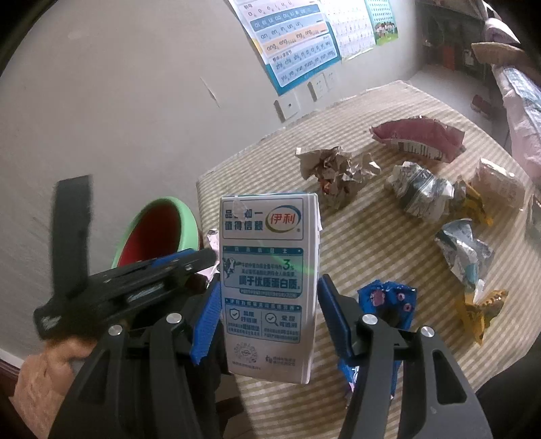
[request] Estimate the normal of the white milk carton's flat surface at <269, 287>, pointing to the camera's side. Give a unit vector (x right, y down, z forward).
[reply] x=-0.27, y=-0.06, z=-0.96
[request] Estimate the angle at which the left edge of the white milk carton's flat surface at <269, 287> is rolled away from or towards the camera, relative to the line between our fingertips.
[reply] 16° away
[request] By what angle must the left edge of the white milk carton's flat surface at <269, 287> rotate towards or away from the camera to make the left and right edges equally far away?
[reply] turn it 17° towards the camera
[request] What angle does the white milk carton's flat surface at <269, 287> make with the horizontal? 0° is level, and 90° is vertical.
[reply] 29°
